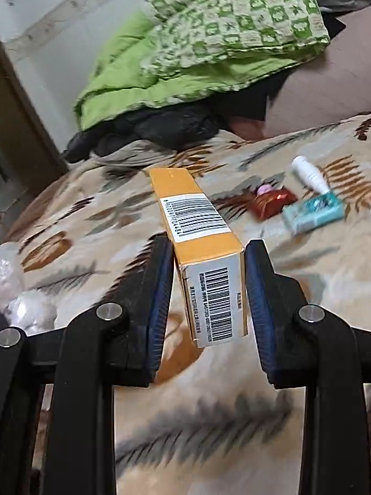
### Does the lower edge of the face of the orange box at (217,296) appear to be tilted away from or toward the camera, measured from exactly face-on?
Away from the camera.

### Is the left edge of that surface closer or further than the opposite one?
Closer.

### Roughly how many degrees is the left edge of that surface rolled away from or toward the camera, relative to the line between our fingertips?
12 degrees toward the camera.

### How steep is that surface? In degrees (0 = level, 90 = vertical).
85 degrees.

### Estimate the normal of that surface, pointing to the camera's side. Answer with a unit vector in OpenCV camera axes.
(0.16, 0.48, -0.86)

